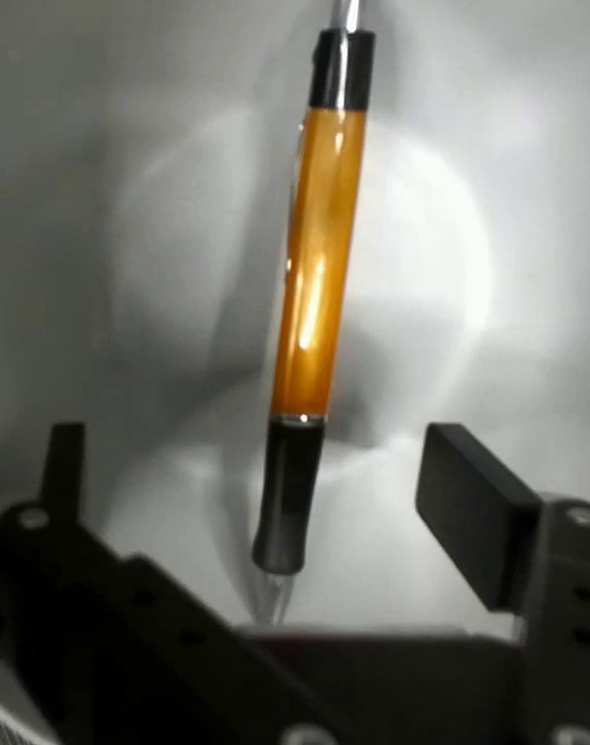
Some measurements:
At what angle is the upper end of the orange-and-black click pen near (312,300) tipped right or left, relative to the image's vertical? 8° right
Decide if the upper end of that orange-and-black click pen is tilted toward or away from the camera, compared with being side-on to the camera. Toward the camera
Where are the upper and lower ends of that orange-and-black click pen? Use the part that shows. (352,0) and (276,574)
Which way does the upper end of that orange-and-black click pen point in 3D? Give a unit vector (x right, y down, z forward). [0.12, -0.95, -0.28]
